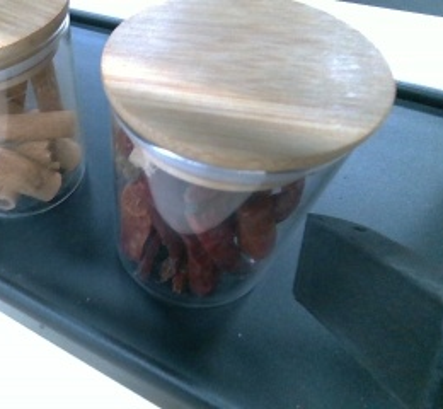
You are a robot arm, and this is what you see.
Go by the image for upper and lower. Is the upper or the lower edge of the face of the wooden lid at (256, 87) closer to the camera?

Lower.

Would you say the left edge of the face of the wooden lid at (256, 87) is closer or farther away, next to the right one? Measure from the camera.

Closer.

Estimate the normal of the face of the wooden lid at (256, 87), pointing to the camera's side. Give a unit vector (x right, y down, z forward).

(0.22, -0.58, -0.79)

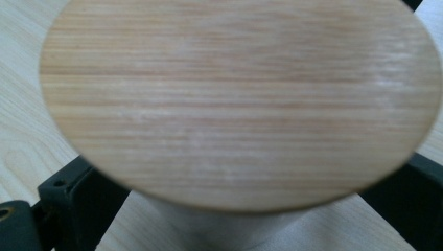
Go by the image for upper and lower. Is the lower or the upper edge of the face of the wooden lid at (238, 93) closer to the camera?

Lower.

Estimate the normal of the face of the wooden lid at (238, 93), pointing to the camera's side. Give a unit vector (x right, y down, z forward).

(-0.01, -0.47, -0.88)

